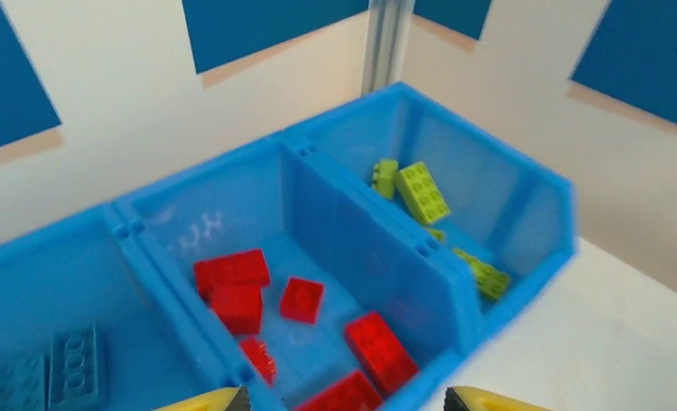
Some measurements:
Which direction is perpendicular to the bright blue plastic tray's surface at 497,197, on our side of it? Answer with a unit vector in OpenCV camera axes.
(-0.75, 0.38, -0.54)
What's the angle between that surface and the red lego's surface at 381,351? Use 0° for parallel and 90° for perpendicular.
85 degrees
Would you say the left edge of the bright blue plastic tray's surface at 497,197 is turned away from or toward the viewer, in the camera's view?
Away
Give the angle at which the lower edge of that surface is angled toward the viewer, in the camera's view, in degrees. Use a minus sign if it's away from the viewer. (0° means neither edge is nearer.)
-24
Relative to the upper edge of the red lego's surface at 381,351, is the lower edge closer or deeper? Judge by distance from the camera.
Closer
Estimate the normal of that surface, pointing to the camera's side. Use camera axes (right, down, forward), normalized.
(0.06, -0.69, -0.72)
